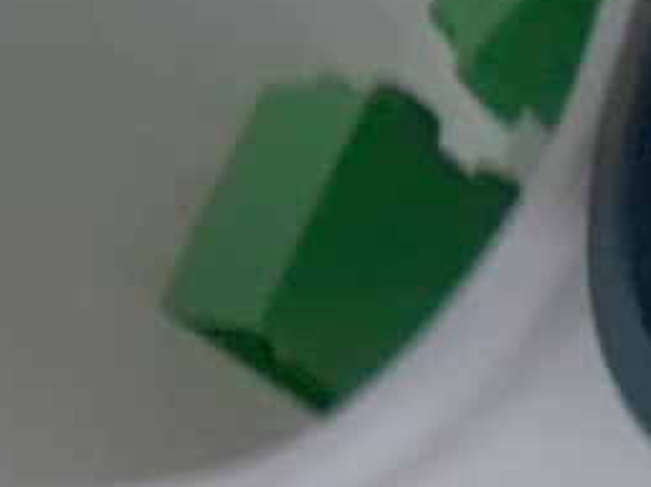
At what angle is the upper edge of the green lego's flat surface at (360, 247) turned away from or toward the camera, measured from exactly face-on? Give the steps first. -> Normal (right, down, forward): [0.27, -0.22, -0.94]
Result: 13 deg away
